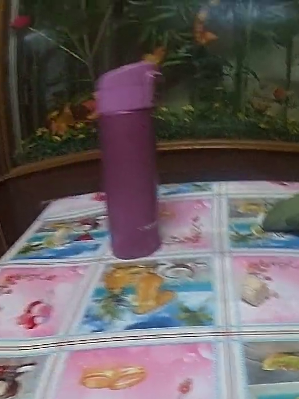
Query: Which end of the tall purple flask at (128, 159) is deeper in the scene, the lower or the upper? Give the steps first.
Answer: Ends: lower (137, 257); upper (126, 63)
Axis, upper to lower (right, down, forward): x=0.09, y=0.93, z=0.35
Result: lower
